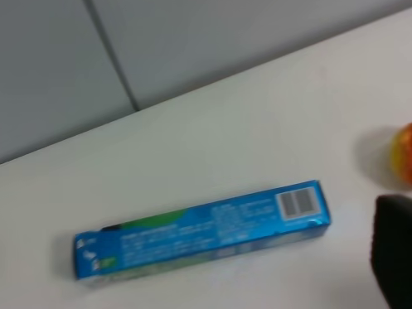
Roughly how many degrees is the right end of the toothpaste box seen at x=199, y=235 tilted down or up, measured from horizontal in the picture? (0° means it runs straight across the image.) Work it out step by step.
Ends: right x=327, y=203; left x=73, y=266
Result: 14 deg up

